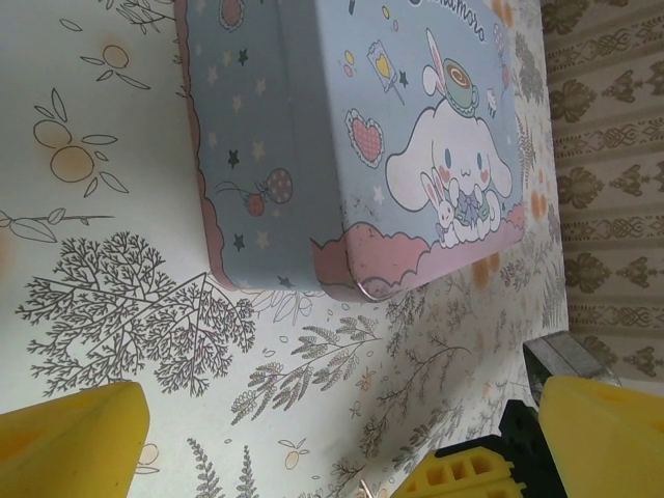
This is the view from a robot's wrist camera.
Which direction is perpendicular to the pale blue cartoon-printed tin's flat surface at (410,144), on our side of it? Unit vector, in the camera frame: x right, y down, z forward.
[0.75, -0.04, -0.66]
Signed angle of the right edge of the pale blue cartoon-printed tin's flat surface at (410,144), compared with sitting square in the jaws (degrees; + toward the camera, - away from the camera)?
-50
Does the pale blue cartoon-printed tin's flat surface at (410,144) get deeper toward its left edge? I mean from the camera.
no
